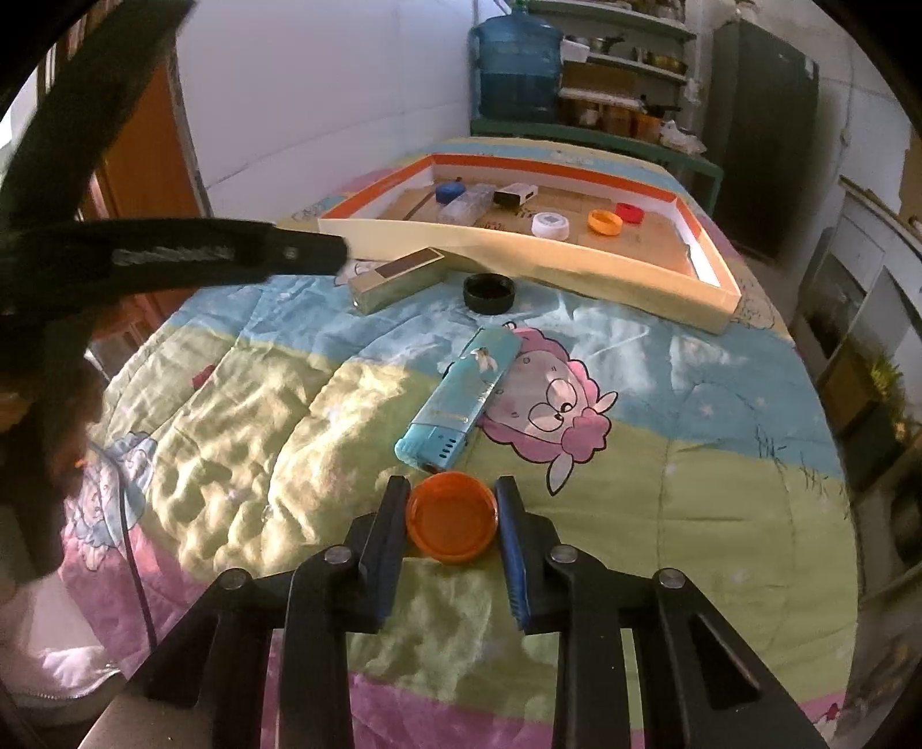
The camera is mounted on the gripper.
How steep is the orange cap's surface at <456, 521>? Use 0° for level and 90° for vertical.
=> 16 deg.
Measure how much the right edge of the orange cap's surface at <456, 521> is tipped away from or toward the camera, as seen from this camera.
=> 6 deg toward the camera.
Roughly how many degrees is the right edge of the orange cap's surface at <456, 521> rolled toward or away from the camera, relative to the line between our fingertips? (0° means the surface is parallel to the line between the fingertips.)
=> 7 deg toward the camera.
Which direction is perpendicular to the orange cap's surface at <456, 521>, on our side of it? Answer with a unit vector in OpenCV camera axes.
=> x=-0.10, y=-0.46, z=-0.88
